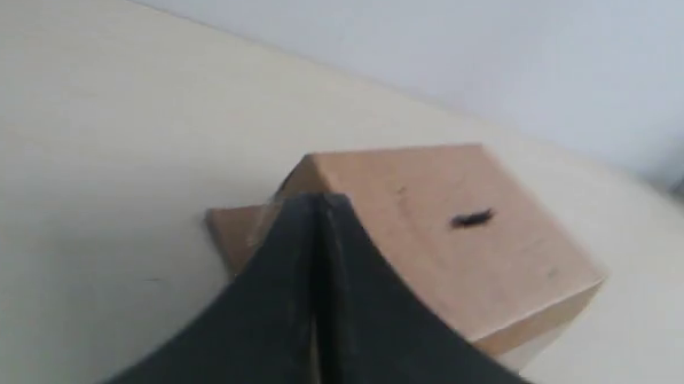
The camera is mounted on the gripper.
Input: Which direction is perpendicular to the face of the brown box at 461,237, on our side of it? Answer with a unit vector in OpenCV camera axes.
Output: x=0.46, y=-0.70, z=-0.54
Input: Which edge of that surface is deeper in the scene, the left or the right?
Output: The right edge.
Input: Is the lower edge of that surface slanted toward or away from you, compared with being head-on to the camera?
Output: Toward me.
